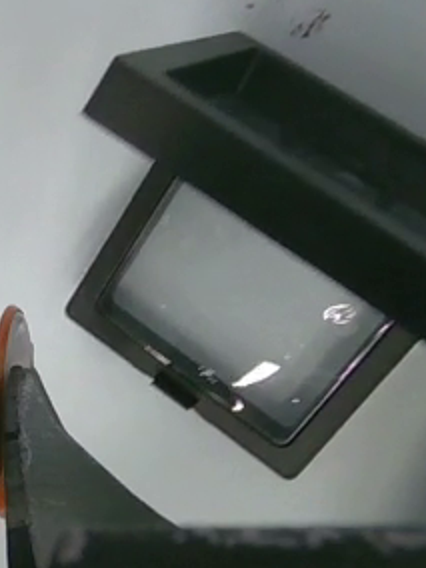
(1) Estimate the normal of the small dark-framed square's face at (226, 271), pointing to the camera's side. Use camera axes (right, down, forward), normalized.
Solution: (-0.31, 0.32, -0.90)
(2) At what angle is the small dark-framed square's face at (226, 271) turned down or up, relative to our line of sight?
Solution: down by 19°
